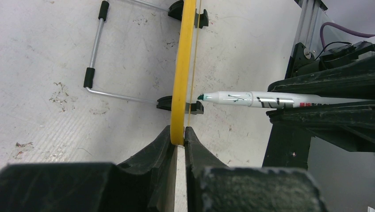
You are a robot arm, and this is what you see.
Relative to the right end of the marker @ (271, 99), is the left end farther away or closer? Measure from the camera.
closer
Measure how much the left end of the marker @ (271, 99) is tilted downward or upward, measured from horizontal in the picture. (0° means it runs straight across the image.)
up by 1 degree
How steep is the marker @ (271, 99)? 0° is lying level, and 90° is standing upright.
21 degrees
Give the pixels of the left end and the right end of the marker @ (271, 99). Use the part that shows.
(197, 98) and (371, 102)
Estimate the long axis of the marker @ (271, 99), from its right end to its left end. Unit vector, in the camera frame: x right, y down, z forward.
(-0.99, -0.02, -0.11)
